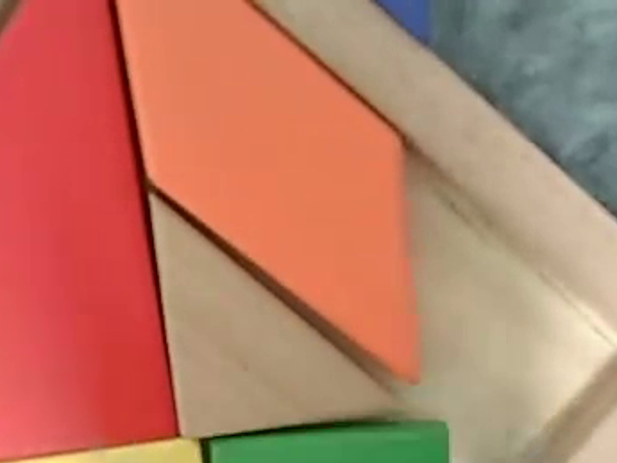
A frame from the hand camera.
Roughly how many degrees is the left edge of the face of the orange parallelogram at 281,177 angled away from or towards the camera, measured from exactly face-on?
5° towards the camera
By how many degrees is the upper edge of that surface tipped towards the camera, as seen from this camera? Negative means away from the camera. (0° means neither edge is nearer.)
5
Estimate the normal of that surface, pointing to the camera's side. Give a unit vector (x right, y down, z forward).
x=0.11, y=0.14, z=-0.98
